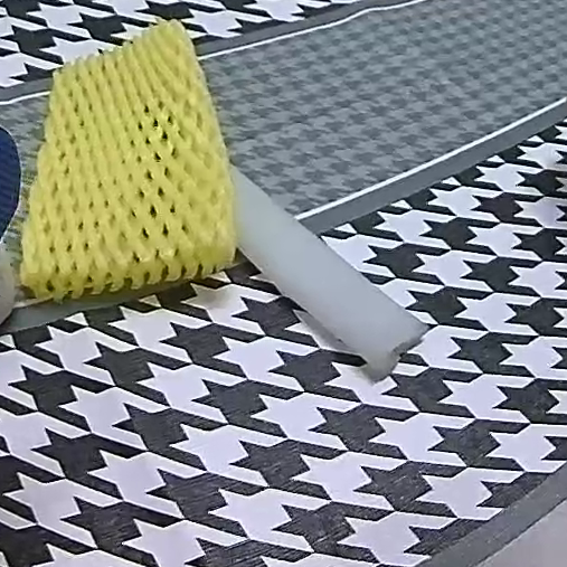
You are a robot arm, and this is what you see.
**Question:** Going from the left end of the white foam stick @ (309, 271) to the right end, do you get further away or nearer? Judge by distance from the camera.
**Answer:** Nearer

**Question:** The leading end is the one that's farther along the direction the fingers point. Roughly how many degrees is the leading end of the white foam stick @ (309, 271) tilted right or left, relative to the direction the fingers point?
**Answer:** Left by 40 degrees

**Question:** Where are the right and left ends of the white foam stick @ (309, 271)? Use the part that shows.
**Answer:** (403, 357) and (219, 179)

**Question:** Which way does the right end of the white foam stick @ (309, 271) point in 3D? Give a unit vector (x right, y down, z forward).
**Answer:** x=0.63, y=0.67, z=-0.39

